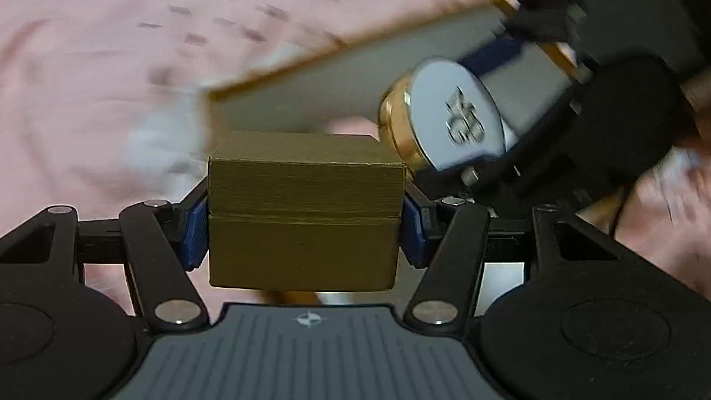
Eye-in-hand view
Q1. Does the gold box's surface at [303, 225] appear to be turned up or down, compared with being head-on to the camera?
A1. Down.

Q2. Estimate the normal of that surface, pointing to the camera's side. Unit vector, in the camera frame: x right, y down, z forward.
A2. (0.13, 0.36, -0.93)

